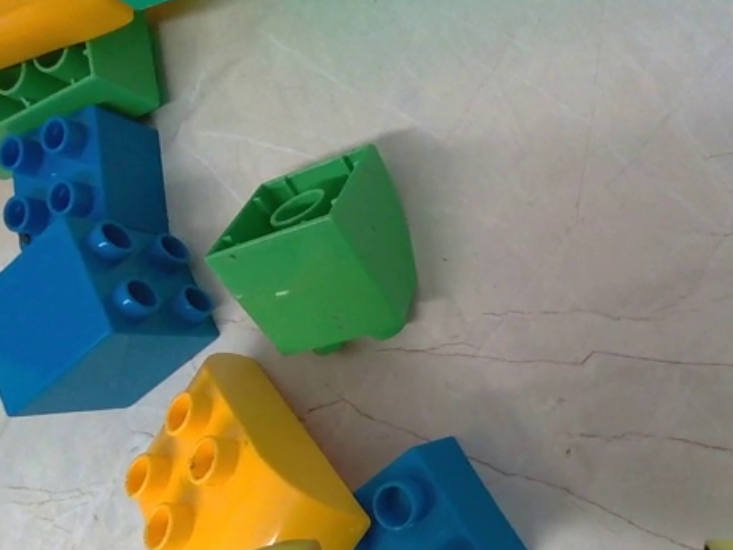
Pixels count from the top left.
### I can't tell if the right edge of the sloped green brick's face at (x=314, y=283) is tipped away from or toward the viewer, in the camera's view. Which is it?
toward

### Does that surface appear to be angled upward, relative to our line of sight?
no

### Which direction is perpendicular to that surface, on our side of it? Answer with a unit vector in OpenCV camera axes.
[-0.25, 0.58, -0.77]

